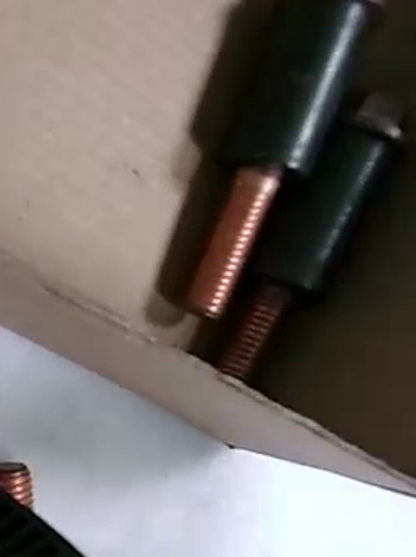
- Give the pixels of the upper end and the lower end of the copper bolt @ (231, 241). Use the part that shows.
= (265, 163) and (200, 314)
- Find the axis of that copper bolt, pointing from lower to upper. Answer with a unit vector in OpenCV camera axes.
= (0.34, -0.92, 0.22)
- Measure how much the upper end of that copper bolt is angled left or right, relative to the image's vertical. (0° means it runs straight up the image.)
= 23 degrees right
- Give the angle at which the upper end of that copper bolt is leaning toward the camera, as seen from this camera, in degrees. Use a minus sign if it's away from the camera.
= -15
